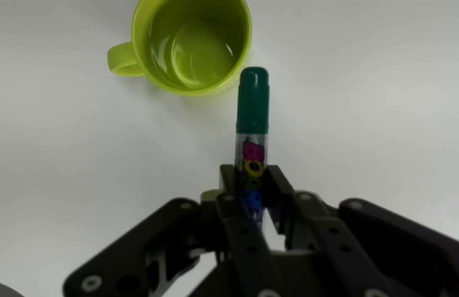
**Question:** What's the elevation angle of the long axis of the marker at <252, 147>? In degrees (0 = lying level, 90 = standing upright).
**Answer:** 11 deg

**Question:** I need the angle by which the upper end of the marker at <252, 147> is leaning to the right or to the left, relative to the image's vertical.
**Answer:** 1 deg to the right

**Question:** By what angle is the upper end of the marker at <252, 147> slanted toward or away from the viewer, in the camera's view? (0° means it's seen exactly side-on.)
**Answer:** 4 deg away from the viewer

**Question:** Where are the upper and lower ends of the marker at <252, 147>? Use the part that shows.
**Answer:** <254, 67> and <251, 227>

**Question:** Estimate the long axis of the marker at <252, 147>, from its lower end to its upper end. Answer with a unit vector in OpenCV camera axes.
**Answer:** x=0.02, y=-1.00, z=0.06

